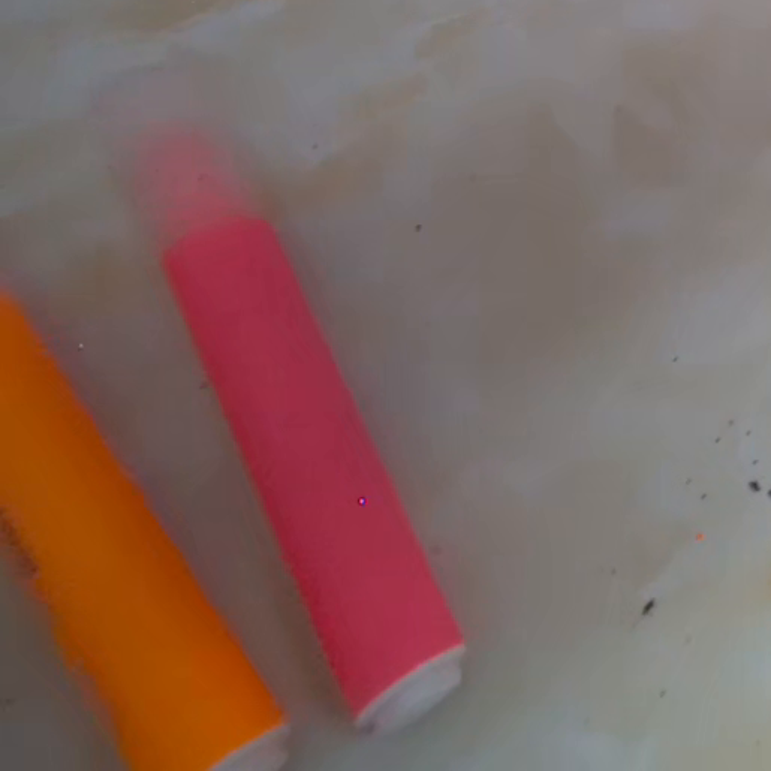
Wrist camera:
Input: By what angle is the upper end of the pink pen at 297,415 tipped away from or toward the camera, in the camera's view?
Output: 22° away from the camera
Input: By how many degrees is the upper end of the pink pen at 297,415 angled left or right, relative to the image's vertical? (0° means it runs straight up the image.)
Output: 21° left
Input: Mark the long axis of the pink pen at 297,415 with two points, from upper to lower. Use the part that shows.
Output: 182,115 and 414,719
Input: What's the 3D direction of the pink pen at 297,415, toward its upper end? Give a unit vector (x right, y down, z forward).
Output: x=-0.38, y=-0.85, z=0.35
